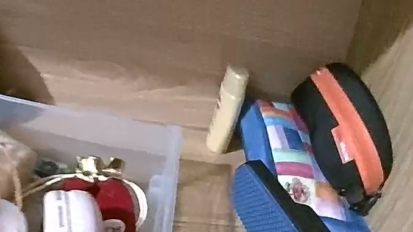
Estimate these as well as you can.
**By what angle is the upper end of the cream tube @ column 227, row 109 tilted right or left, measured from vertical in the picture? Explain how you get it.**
Ends: upper column 239, row 66; lower column 214, row 152
Result: Right by 17°

